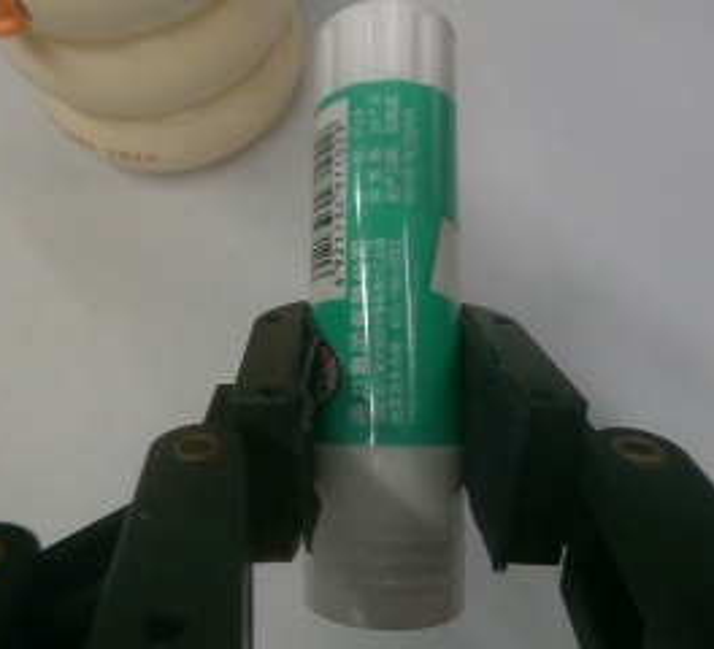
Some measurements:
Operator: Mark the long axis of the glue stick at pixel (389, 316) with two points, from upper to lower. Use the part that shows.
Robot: (384, 1) and (394, 627)
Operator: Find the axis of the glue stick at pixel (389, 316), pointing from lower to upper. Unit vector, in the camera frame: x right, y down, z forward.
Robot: [-0.01, -0.99, 0.12]
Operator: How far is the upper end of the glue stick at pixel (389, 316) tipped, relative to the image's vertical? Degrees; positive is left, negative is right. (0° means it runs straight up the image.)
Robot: 1
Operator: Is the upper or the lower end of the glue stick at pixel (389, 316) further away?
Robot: Upper.
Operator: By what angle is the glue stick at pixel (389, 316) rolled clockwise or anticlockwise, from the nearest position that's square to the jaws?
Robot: 0°.
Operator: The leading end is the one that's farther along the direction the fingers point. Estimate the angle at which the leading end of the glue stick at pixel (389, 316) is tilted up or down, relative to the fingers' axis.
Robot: 66° up.
